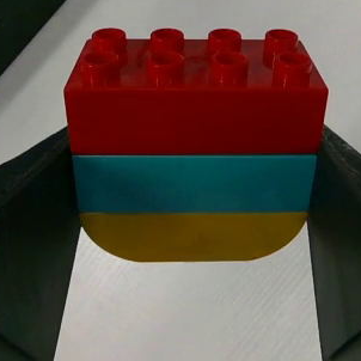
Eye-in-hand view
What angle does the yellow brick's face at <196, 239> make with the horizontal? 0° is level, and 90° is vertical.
42 degrees
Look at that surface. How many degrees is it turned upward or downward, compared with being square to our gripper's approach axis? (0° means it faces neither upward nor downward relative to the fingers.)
Up by 23 degrees
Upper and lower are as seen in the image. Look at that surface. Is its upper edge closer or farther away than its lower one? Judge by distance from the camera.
Closer
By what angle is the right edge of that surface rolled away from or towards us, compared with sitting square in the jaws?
Away by 3 degrees
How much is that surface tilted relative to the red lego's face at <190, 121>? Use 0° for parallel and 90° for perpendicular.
0 degrees
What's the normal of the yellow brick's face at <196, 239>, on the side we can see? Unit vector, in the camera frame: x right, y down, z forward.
x=-0.01, y=0.63, z=-0.78
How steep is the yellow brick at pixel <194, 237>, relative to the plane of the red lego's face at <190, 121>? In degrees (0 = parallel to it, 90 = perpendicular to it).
0 degrees
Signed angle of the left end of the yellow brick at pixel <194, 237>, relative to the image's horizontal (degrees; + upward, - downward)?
-1
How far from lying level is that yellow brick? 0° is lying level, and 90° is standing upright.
18 degrees
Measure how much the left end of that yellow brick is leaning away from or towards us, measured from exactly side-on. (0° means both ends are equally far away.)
0 degrees
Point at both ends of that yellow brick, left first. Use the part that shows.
<79, 239> and <307, 235>
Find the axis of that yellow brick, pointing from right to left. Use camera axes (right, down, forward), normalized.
x=-1.00, y=0.01, z=0.02
